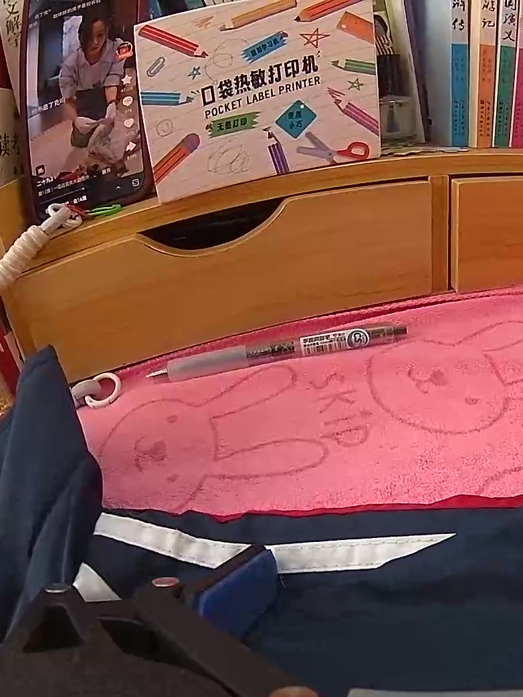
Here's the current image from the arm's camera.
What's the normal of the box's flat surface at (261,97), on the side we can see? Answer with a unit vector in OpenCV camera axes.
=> (0.11, 0.43, -0.90)
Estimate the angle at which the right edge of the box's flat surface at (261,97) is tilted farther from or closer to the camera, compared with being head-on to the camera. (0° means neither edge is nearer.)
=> 4 degrees farther
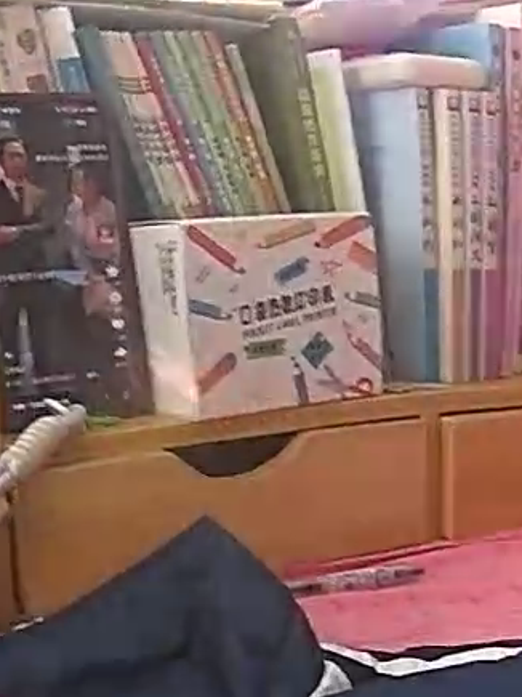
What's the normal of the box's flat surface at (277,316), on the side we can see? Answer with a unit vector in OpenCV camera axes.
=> (0.56, 0.04, -0.83)
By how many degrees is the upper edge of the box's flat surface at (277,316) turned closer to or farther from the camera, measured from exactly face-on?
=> 2 degrees closer
